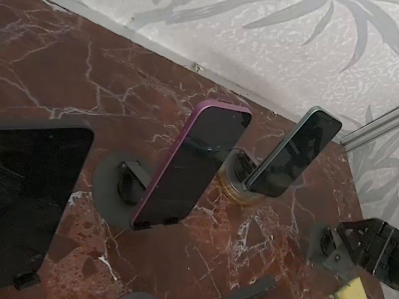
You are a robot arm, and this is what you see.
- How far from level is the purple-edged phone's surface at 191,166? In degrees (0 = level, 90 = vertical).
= 66°
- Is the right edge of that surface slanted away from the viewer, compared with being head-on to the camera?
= yes
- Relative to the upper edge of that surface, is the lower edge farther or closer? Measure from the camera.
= farther
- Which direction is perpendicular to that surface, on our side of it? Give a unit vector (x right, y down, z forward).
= x=0.48, y=0.67, z=-0.56
